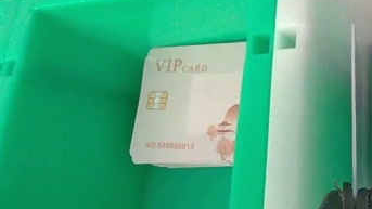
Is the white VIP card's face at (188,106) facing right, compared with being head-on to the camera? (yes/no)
no
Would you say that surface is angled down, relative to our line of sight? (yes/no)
no
